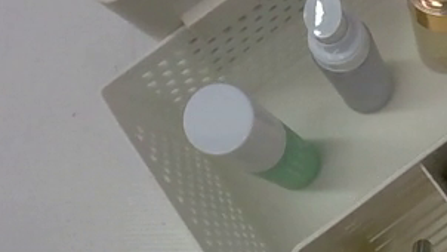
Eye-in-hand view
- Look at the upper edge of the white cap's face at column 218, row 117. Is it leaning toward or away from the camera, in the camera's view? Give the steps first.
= Normal (right, down, forward): x=-0.37, y=-0.17, z=-0.91
Result: Away from the camera
